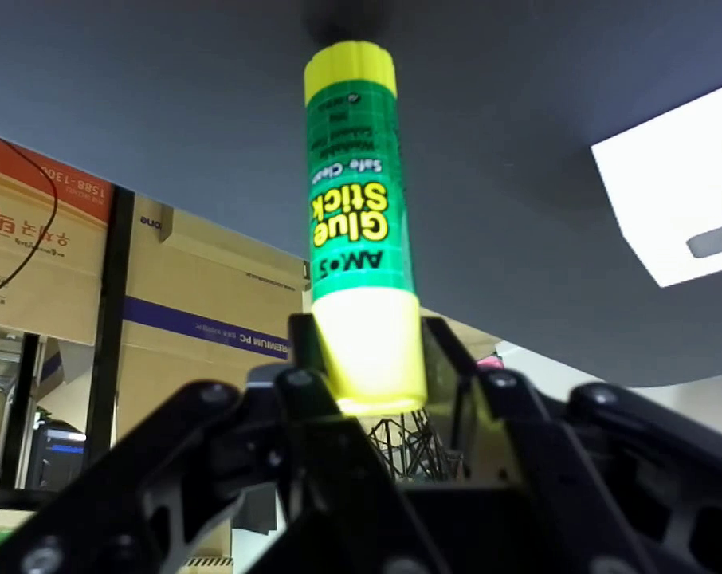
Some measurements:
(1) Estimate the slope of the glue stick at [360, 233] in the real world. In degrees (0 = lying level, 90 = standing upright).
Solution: 83°
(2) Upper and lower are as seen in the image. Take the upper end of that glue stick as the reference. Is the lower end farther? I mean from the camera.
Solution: no
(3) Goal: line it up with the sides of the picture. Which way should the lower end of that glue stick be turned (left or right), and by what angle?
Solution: turn it left by 6°
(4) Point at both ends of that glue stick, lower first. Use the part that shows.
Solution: [378, 416] and [342, 42]
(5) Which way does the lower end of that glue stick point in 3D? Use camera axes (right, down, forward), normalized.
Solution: [0.09, 0.93, -0.35]
